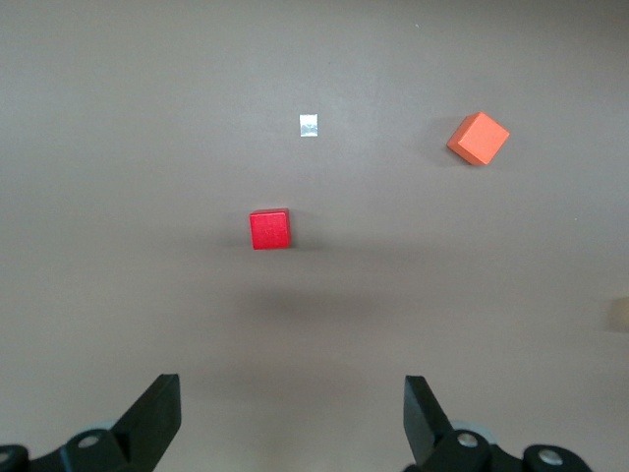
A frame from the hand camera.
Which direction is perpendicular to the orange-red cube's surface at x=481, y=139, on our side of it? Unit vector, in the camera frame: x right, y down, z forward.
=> [-0.05, 0.20, -0.98]
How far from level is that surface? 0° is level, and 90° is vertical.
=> 2°
